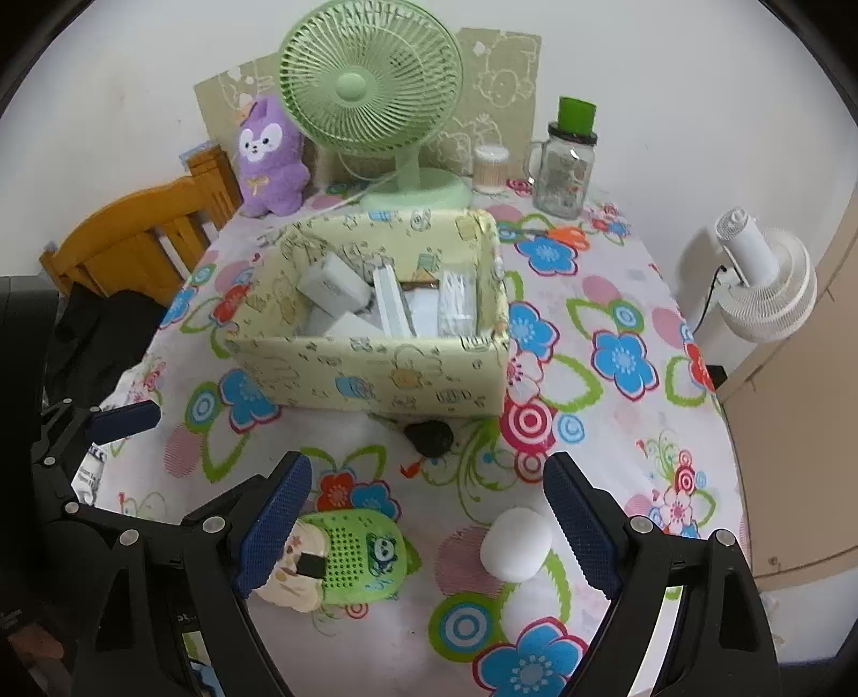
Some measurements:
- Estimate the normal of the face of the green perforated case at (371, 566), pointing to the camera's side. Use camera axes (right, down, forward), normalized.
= (-0.05, -0.59, -0.81)
